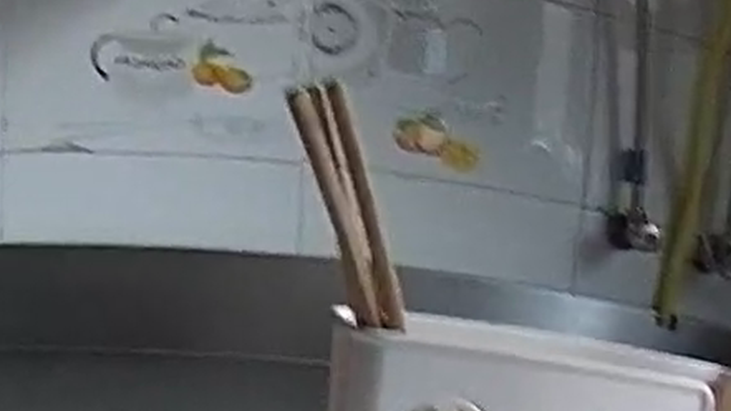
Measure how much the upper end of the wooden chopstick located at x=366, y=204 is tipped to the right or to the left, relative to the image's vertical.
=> 15° to the left
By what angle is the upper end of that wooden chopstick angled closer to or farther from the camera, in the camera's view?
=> 18° closer to the camera
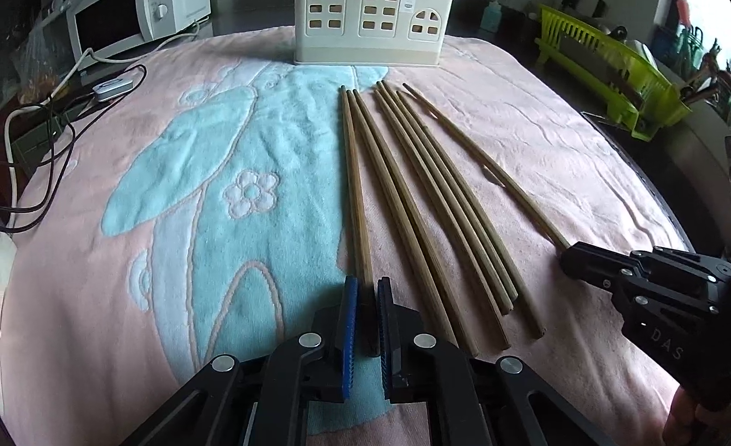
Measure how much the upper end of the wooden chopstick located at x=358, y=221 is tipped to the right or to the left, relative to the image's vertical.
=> 6° to the left
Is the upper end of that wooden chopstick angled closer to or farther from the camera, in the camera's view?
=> farther from the camera
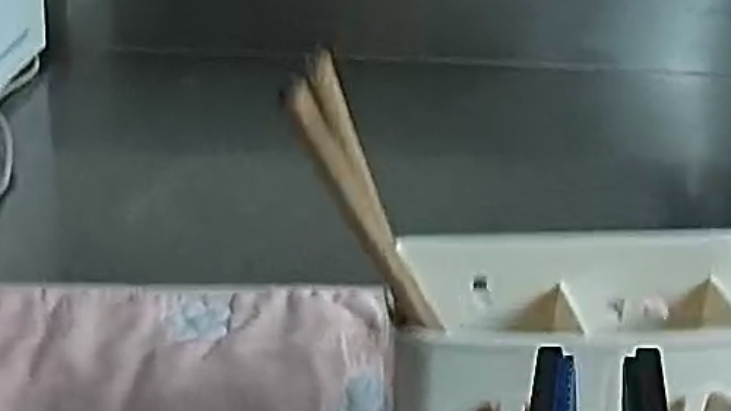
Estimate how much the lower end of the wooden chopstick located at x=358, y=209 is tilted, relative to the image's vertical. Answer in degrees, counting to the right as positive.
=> 30
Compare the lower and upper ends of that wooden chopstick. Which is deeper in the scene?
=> the lower end
